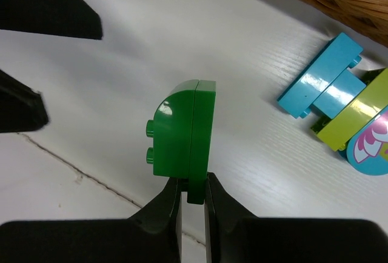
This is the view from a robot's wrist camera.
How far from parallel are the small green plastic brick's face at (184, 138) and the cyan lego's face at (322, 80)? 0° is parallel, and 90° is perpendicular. 15°.
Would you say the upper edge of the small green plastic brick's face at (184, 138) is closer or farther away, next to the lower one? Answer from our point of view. Closer.
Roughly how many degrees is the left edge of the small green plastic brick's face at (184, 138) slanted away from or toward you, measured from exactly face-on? 8° away.
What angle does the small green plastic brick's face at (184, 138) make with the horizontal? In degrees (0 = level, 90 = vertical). 15°.
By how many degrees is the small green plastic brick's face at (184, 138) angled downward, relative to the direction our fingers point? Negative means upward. -27
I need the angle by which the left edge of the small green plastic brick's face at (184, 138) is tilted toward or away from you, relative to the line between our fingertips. 5° away.
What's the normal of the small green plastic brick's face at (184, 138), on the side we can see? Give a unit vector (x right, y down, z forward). x=-0.09, y=0.34, z=-0.94
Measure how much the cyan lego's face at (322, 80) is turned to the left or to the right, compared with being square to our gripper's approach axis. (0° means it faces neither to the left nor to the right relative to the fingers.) 19° left.
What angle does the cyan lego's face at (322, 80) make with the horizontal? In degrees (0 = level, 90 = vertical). 1°.
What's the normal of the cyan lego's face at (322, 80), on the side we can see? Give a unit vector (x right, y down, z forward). x=-0.28, y=0.17, z=-0.94
